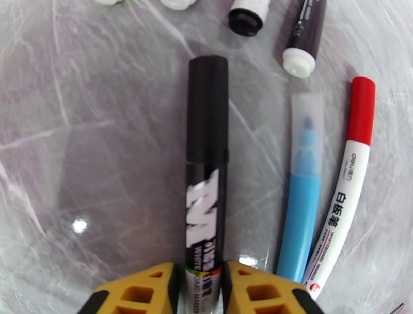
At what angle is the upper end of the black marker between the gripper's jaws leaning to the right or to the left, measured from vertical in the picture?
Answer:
2° right
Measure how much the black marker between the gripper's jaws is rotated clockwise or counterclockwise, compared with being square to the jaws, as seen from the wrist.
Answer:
1° CW
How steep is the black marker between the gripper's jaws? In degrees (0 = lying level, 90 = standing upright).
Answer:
1°
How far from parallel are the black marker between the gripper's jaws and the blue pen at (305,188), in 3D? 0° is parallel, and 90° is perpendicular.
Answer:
0°
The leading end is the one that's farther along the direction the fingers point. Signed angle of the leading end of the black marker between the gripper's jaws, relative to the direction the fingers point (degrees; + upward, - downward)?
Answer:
69
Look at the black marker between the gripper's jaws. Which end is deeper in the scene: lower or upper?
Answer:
lower
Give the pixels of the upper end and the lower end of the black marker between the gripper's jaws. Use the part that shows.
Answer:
(209,55) and (201,313)
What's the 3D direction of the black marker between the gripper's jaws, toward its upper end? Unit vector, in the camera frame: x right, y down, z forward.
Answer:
x=0.03, y=-1.00, z=-0.08
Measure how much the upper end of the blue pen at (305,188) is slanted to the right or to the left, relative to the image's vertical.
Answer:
6° right
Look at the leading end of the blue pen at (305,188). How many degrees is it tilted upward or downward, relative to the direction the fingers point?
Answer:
69° up
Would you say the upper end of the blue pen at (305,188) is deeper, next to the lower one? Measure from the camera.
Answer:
nope
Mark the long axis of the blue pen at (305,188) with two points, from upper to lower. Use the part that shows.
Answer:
(307,93) and (287,280)
